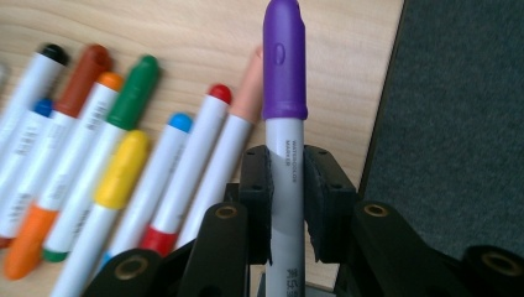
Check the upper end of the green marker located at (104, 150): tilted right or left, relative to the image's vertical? right
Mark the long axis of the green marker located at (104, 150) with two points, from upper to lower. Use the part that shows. (153, 57) and (46, 260)
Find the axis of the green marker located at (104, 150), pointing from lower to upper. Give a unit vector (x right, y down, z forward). [0.45, -0.89, 0.04]
